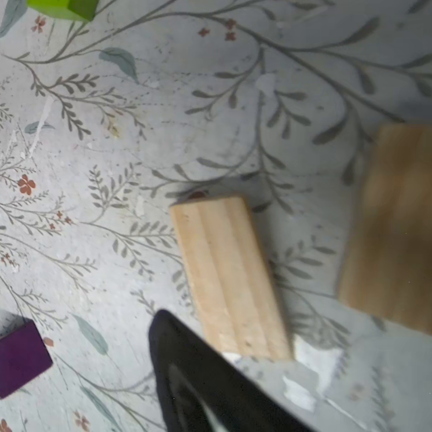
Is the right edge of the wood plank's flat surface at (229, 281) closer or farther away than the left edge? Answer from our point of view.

closer

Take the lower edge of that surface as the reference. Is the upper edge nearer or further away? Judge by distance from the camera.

nearer

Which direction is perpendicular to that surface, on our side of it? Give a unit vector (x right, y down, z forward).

x=-0.16, y=0.20, z=-0.97

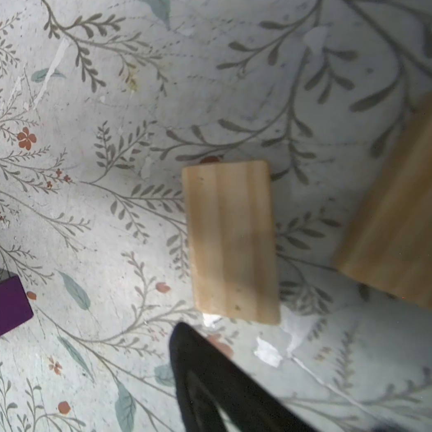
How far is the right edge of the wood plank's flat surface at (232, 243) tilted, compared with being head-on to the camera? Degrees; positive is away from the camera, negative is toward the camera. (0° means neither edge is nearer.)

-1

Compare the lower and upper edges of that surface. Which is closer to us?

the upper edge

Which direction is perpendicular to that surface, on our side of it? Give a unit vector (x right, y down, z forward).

x=-0.04, y=0.20, z=-0.98

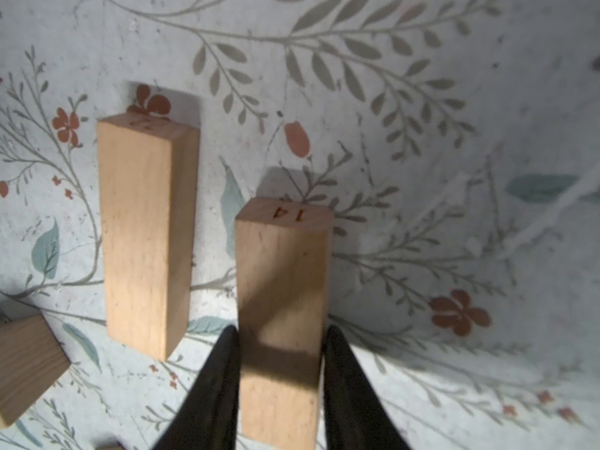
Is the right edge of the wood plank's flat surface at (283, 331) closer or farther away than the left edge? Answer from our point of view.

closer

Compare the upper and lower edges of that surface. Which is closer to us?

the upper edge

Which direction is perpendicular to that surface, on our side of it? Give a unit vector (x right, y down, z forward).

x=-0.18, y=0.45, z=-0.87

